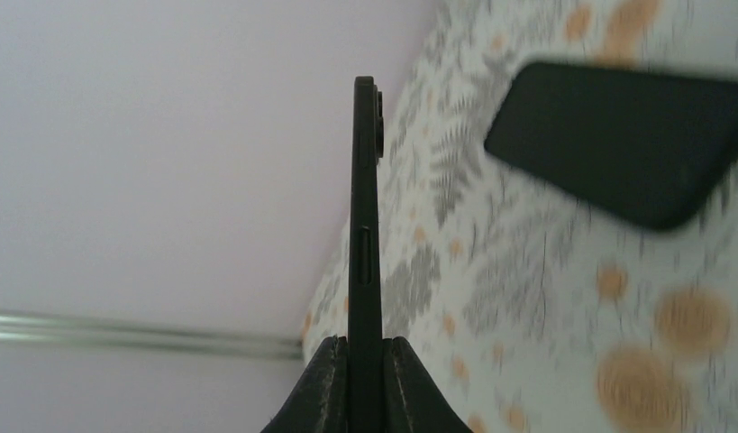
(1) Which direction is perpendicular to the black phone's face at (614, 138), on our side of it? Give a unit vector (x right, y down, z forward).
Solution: (-0.88, -0.22, -0.43)
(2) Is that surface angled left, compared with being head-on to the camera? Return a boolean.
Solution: True
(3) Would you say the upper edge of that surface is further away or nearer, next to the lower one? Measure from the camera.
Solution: Further away.
